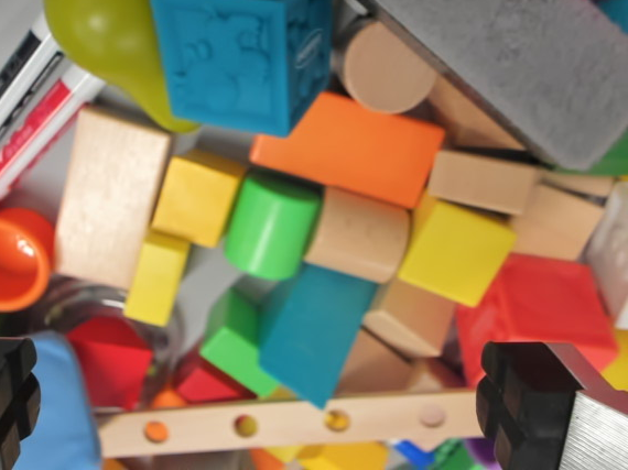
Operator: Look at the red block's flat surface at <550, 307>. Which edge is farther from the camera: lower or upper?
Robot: the upper edge
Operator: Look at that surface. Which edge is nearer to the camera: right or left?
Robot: the left edge
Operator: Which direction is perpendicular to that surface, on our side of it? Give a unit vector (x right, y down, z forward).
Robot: (0.14, -0.67, -0.73)
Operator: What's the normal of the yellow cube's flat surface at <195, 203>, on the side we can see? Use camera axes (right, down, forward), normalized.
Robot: (0.08, 0.37, -0.93)
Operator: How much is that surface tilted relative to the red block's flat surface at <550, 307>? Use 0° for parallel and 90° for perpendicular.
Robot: 64°
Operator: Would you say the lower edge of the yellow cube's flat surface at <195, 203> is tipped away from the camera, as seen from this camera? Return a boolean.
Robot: true
